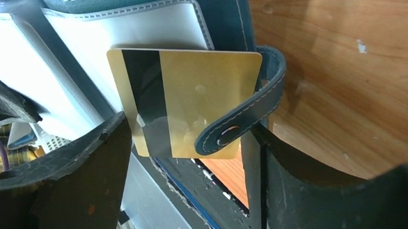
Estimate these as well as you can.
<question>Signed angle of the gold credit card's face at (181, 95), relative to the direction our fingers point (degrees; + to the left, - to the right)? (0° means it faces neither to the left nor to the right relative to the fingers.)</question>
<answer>4</answer>
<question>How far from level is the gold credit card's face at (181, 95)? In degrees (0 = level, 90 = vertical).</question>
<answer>47°.</answer>
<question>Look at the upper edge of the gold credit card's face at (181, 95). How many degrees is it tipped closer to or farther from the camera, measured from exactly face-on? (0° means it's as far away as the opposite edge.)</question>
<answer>Closer to the camera by 44°.</answer>
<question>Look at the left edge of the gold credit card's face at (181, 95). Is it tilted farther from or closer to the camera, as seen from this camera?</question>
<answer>Farther from the camera.</answer>
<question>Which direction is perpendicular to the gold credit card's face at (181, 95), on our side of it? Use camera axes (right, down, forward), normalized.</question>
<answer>(-0.07, 0.73, -0.68)</answer>
